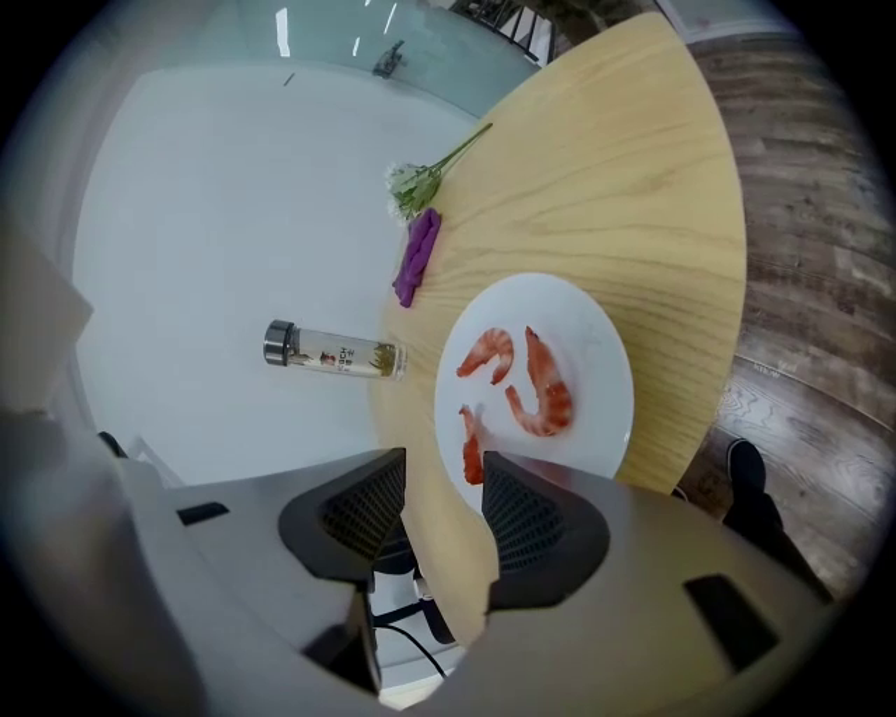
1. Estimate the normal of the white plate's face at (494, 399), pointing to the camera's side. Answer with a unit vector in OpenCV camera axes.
(-0.85, -0.11, -0.51)
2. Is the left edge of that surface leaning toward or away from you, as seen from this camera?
Away
